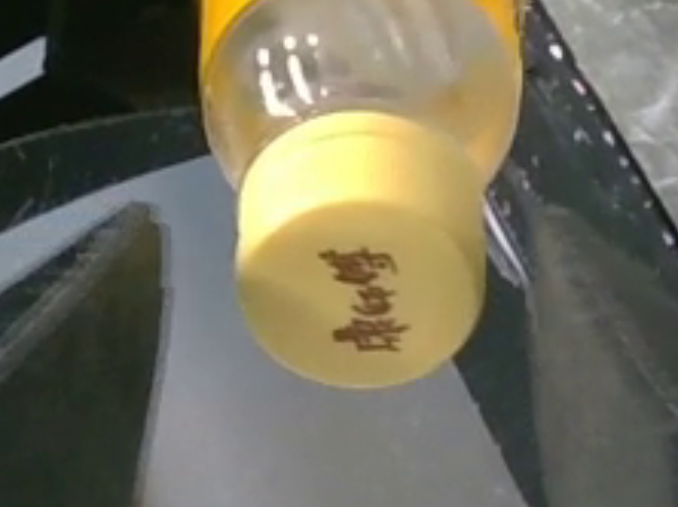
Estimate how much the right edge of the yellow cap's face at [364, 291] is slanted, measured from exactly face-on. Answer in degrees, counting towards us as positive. 7
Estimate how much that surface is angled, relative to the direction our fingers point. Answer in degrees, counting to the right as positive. -5
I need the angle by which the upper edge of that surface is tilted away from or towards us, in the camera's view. 31° towards
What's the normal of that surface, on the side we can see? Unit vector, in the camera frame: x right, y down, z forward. [-0.13, 0.49, -0.86]
